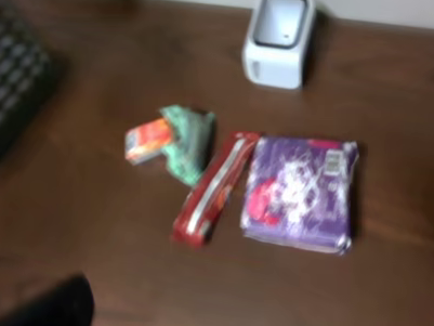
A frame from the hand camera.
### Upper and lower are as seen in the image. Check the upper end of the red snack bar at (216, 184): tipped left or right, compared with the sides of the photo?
Right.

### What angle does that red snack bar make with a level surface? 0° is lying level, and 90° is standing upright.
1 deg.

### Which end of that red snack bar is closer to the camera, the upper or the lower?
Lower.

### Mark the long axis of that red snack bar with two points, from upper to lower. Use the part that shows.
(249, 128) and (181, 242)

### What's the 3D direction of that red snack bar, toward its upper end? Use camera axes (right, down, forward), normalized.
[0.50, -0.82, 0.28]

